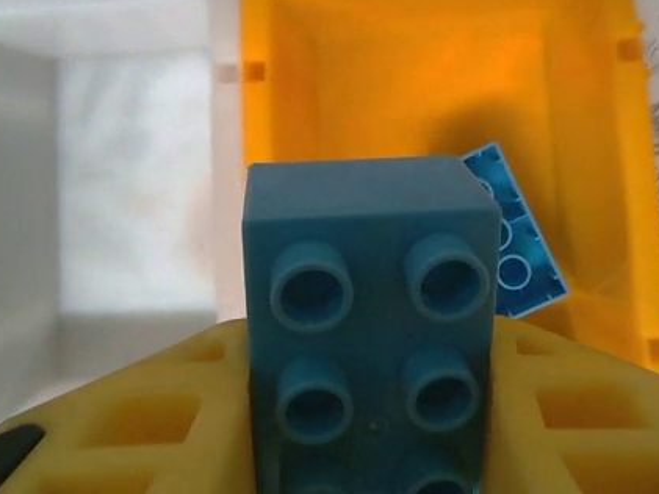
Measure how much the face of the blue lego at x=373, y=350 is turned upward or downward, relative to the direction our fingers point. Up by 15°.
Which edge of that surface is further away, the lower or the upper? Lower.
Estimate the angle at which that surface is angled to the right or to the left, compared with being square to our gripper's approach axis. Right by 5°.
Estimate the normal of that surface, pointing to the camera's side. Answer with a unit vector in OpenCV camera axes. (0.04, 0.38, -0.93)
